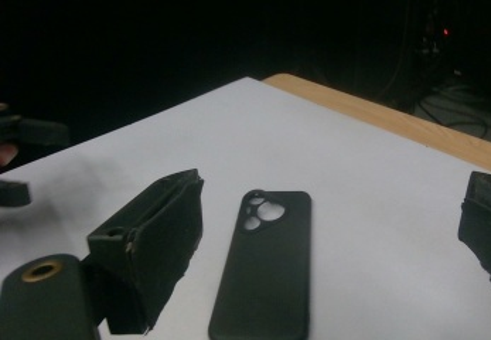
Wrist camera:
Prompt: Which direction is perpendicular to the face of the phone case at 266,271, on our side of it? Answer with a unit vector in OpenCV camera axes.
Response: (-0.17, -0.77, -0.61)

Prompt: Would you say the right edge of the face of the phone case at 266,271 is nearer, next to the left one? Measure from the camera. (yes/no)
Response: yes

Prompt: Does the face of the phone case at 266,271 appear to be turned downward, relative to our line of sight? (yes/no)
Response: no

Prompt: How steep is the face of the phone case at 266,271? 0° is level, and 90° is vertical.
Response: 0°

